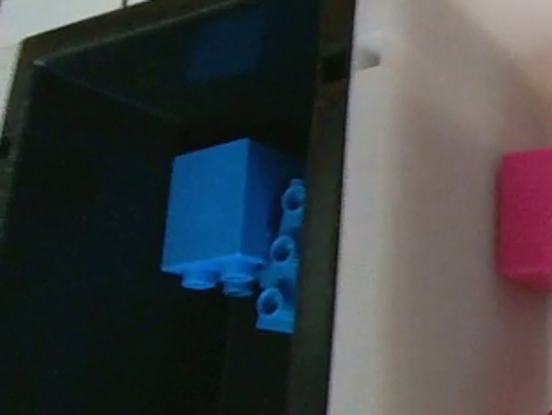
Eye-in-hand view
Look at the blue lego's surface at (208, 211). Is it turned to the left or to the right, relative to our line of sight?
Left
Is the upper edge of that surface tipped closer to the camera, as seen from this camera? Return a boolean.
False
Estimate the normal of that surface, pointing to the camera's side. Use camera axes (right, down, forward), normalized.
(-0.64, -0.26, -0.72)
